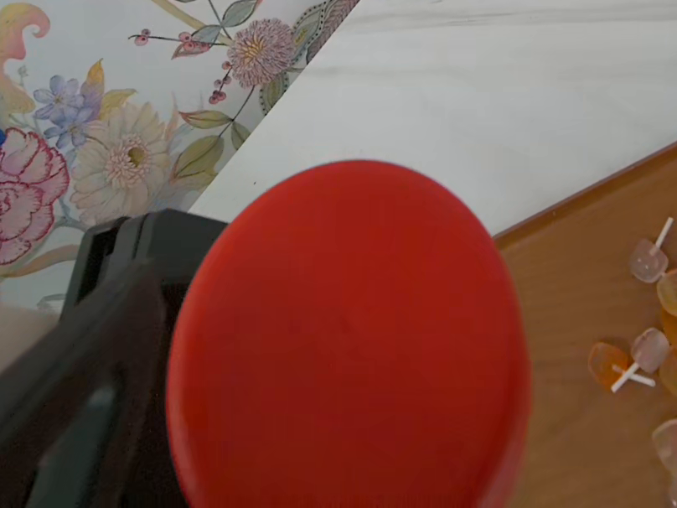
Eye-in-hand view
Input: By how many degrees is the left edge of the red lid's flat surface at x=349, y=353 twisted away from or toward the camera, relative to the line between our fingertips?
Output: toward by 8 deg
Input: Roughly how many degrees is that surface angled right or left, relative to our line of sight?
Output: 0 deg
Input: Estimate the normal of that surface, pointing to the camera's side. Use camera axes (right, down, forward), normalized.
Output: (-0.01, -0.14, -0.99)
